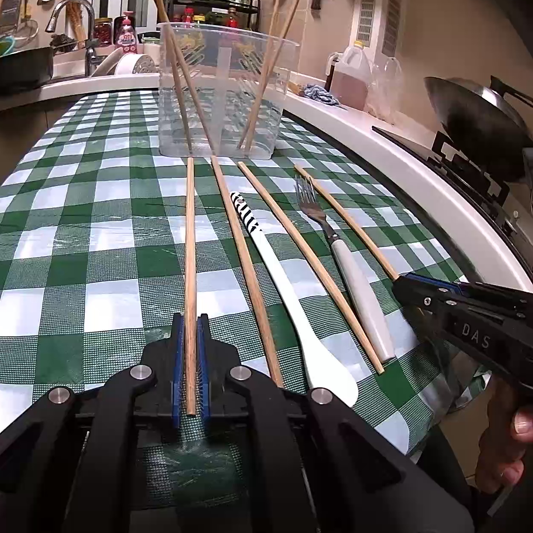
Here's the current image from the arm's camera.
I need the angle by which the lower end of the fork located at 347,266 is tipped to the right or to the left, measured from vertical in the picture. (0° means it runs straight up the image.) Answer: right by 28 deg
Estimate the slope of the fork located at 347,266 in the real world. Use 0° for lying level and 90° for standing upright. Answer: 3 deg
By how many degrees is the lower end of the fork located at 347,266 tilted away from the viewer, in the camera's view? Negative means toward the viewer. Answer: -44
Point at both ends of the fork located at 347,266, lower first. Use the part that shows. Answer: 390,359 and 292,178
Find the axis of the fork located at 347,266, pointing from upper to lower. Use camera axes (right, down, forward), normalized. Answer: (0.20, 0.69, -0.69)
